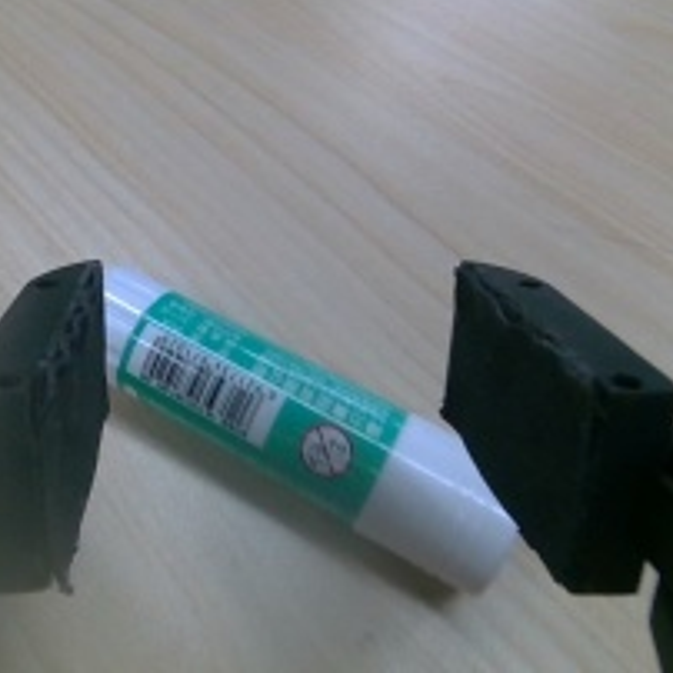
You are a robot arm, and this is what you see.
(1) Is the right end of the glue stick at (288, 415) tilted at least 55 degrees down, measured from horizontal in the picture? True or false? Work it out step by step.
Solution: Ends: right (512, 545); left (88, 299)
Result: False.
